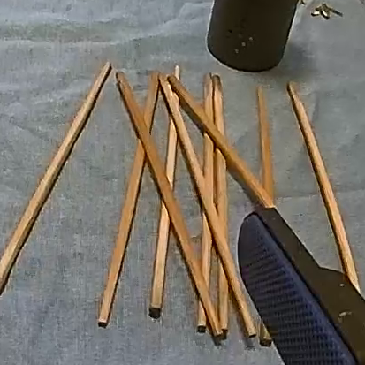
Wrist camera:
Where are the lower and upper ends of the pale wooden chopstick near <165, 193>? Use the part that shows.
<210, 315> and <117, 71>

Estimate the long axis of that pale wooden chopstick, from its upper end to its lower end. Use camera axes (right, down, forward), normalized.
x=0.32, y=0.74, z=-0.60

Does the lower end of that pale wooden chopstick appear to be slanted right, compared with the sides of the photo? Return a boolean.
True

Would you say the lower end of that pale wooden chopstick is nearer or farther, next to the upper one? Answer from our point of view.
Nearer.

